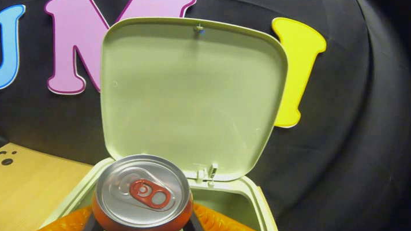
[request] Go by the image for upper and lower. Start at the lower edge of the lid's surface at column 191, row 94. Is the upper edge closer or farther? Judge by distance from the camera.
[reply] closer
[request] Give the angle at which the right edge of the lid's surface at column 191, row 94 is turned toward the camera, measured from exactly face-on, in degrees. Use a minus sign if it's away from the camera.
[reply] -1
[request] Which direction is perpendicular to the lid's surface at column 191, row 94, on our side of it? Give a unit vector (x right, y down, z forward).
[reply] x=0.08, y=0.30, z=-0.95
